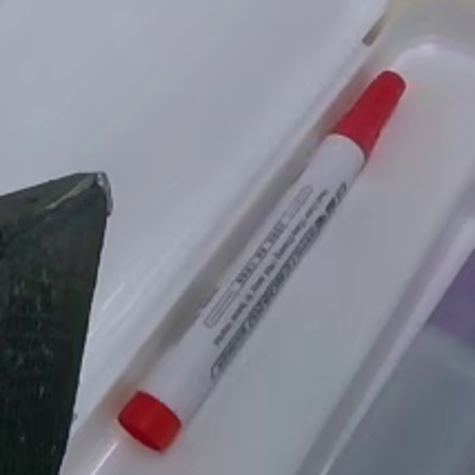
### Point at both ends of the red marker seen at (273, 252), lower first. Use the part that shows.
(137, 440) and (399, 77)

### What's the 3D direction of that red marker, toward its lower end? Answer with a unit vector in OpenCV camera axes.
x=-0.55, y=0.73, z=-0.40

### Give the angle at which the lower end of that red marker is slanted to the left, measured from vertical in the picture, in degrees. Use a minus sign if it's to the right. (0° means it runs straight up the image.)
36

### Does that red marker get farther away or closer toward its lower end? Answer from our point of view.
closer

